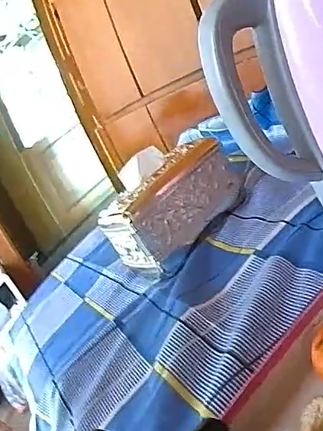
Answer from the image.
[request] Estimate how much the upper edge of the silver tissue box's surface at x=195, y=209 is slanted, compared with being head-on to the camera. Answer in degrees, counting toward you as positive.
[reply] -3
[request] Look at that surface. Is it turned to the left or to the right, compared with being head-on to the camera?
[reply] to the right
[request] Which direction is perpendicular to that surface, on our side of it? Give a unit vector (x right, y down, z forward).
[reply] (0.43, -0.05, -0.90)
